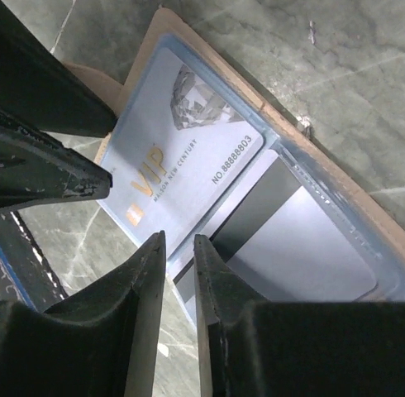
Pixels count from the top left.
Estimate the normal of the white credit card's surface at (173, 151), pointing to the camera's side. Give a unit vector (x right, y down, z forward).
[-0.52, 0.33, -0.79]

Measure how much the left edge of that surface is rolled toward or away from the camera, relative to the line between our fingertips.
Away by 33 deg

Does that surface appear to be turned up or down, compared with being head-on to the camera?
Down

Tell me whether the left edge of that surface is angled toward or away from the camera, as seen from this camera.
Away

